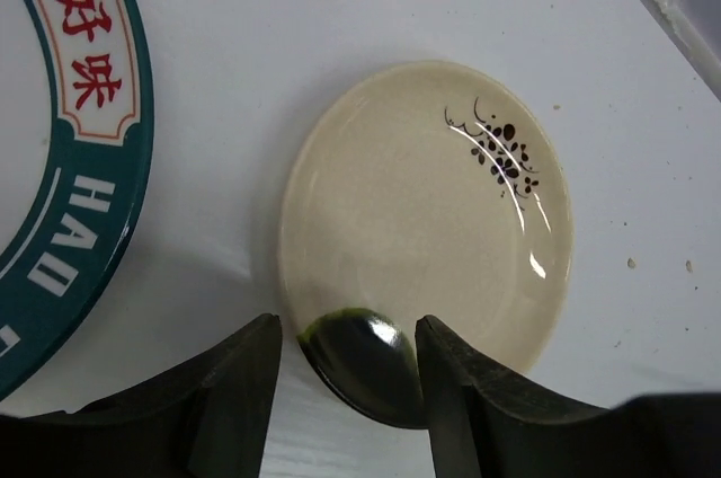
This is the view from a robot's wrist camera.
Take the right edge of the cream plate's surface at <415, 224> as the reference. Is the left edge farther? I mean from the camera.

no

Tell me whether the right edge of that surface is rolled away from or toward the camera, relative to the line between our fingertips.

away from the camera

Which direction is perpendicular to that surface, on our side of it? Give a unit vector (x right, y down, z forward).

(0.46, 0.01, -0.89)

